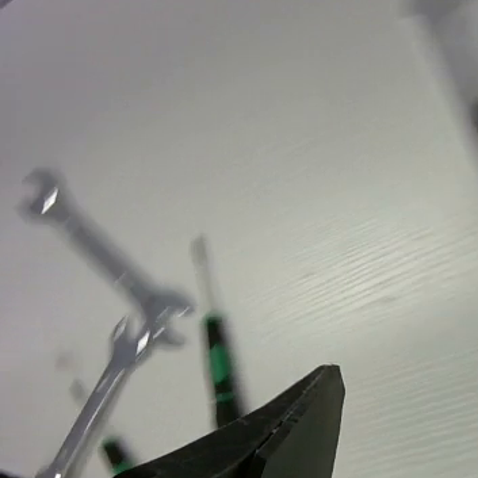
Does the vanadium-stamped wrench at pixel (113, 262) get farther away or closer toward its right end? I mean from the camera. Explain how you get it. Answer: Ends: right (190, 336); left (22, 177)
Axis, left to right (right, down, forward): (0.63, 0.55, -0.56)
Result: closer
